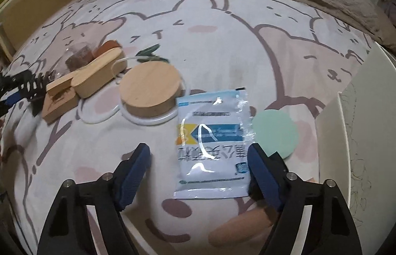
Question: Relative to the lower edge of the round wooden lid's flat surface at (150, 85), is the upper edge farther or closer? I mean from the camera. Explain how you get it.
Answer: Normal (right, down, forward): [0.04, -0.43, -0.90]
Result: Farther.

